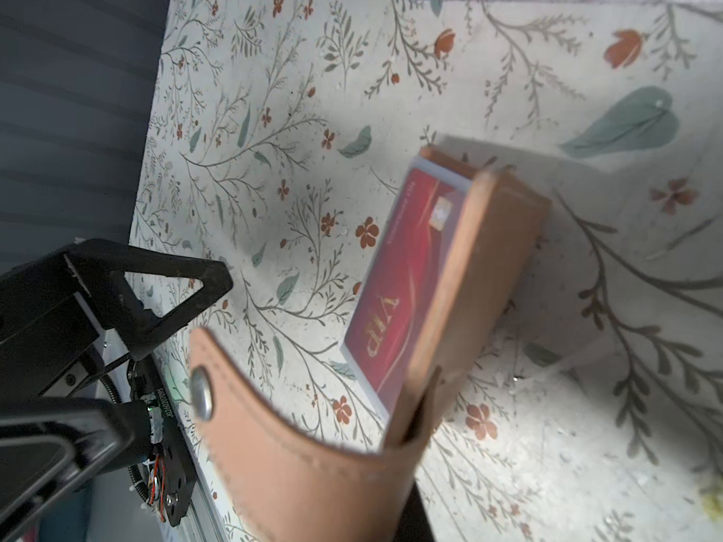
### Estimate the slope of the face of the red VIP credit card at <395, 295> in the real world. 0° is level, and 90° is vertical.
8 deg

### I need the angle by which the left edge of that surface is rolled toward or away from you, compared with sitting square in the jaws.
49 deg away from me

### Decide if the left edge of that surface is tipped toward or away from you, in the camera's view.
away from me

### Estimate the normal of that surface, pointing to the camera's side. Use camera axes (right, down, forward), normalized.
x=-0.78, y=-0.13, z=-0.61

